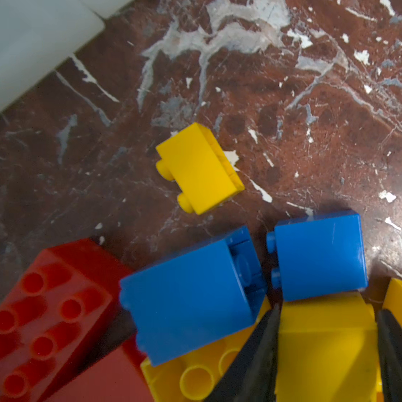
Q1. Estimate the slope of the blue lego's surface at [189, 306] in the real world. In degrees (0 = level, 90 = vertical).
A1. 1°

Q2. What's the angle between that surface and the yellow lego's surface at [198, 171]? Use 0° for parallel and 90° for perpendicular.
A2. 1°

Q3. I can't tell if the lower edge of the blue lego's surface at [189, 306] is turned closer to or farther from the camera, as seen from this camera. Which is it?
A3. Farther

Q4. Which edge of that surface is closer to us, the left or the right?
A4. Right

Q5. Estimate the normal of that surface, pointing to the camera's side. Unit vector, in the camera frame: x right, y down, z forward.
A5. [-0.39, 0.09, -0.92]

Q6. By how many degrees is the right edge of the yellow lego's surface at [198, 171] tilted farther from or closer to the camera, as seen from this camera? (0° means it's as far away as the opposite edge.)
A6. Closer by 22°

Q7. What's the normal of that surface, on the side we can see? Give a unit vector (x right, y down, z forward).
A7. [-0.37, 0.09, -0.92]

